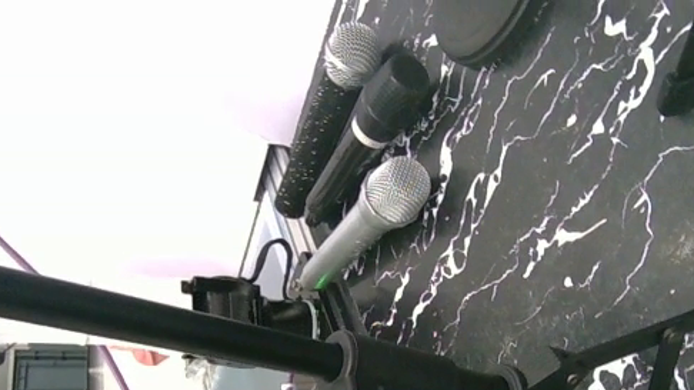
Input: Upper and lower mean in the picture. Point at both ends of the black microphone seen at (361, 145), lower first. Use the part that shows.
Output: (309, 225) and (418, 60)
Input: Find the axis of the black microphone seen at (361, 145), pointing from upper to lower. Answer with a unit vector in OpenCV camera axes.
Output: [-0.35, 0.47, 0.81]
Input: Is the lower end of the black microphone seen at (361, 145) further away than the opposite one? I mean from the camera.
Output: yes
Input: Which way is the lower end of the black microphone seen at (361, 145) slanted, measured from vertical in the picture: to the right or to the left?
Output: left
